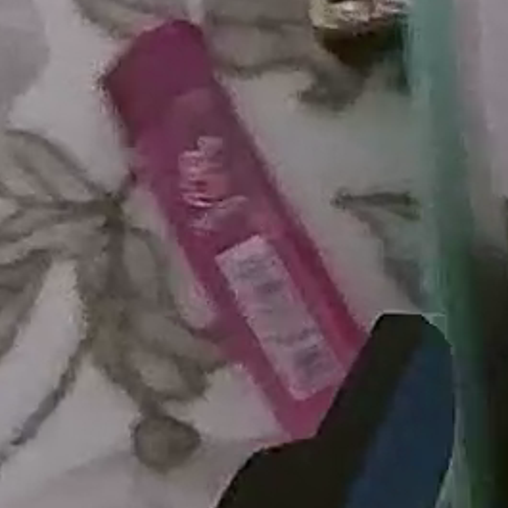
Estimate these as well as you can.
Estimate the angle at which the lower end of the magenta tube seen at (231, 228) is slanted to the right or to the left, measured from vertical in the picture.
27° to the right
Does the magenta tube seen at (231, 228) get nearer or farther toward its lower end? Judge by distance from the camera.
nearer
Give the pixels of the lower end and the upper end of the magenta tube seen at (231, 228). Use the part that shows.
(336, 416) and (137, 34)
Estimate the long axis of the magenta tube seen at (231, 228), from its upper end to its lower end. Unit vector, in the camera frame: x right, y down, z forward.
(0.45, 0.84, -0.30)
